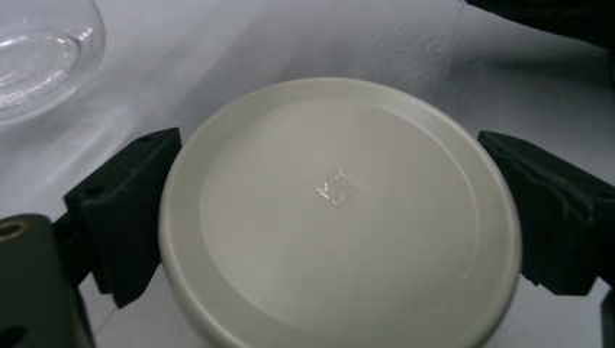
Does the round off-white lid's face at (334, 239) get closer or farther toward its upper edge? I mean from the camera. farther
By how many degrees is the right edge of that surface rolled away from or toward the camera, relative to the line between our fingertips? 0°
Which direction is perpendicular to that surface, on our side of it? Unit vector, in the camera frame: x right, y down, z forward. (0.01, -0.51, -0.86)
